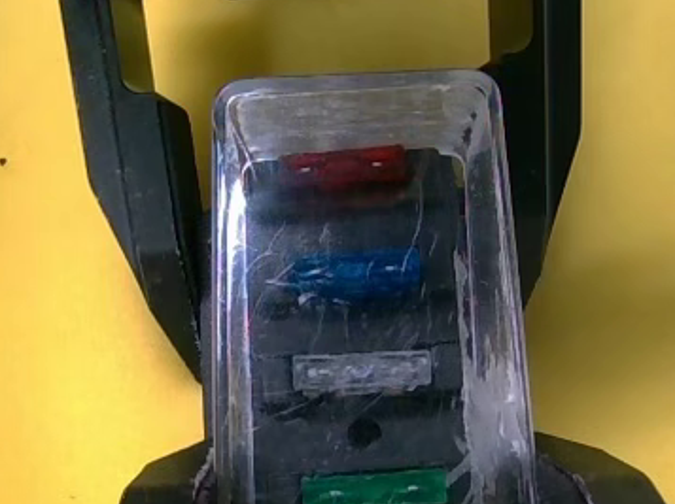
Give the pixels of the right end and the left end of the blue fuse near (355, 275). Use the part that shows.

(421, 273) and (290, 278)

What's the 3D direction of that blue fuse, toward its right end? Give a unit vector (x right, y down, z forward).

(1.00, -0.04, 0.04)

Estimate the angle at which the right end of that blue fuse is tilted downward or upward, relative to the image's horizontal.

Up by 2°

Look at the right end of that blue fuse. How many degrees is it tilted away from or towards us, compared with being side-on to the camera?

Away by 3°

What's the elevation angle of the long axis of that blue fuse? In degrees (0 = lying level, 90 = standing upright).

1°

